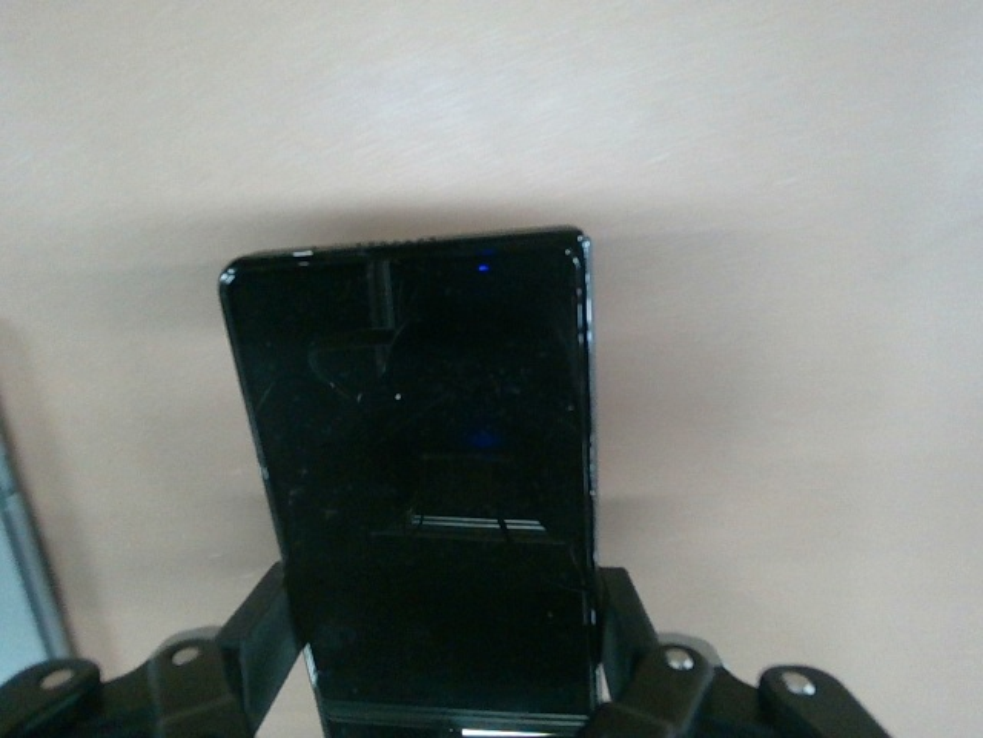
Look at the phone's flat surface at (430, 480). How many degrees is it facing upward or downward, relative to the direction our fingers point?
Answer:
Down by 12 degrees.
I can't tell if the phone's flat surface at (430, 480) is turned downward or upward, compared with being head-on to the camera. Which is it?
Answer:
Down.
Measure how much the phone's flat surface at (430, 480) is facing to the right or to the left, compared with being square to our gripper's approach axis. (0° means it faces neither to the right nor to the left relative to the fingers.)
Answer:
Left by 4 degrees.
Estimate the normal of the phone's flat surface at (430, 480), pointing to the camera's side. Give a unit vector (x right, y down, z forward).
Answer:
x=-0.06, y=0.31, z=-0.95
